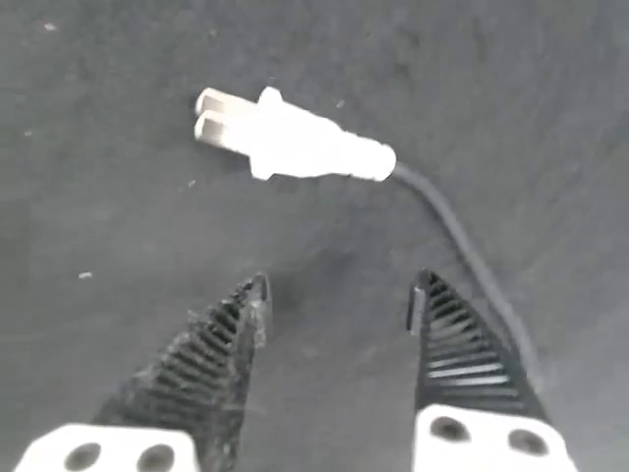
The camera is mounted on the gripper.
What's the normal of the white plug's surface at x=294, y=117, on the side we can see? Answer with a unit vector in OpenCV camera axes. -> [0.20, 0.48, -0.86]
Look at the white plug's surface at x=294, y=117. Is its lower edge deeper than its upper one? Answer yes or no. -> yes
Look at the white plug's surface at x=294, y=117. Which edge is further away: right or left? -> the right edge
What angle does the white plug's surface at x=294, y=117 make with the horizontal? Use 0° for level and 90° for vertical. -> 5°
